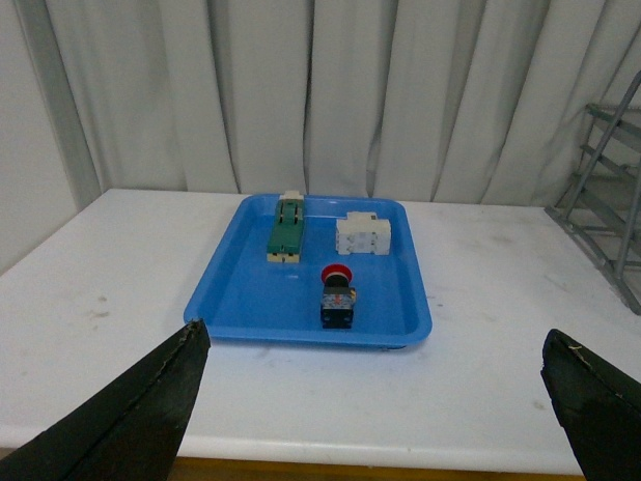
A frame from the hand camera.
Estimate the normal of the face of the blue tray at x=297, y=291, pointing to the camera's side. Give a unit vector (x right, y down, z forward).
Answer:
[0.01, -0.84, -0.54]
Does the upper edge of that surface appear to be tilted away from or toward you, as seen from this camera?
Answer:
away from me
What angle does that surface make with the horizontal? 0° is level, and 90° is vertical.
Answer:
0°
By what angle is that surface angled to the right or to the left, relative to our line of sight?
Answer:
to the left by 2°
